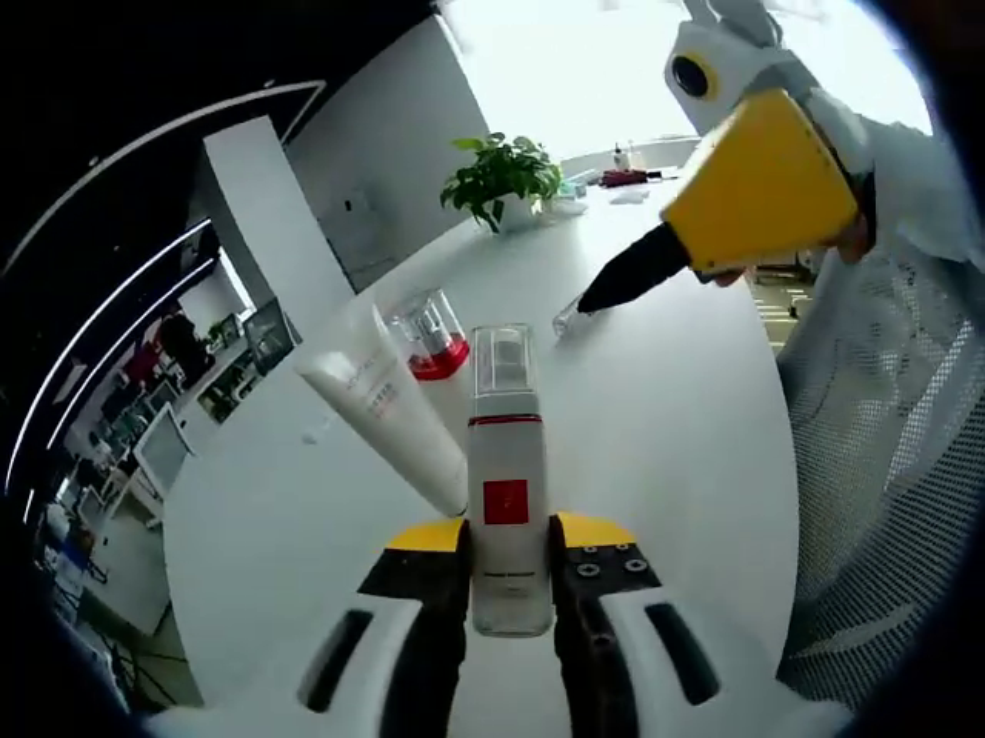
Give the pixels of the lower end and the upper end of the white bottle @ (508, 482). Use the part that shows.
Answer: (512, 636) and (504, 325)
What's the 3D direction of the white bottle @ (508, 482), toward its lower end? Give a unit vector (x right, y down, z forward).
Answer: x=0.01, y=0.92, z=-0.38
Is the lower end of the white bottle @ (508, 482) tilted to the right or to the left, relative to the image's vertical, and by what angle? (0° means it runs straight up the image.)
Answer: to the right by 1 degree
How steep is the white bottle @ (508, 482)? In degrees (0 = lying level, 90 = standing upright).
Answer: 30 degrees
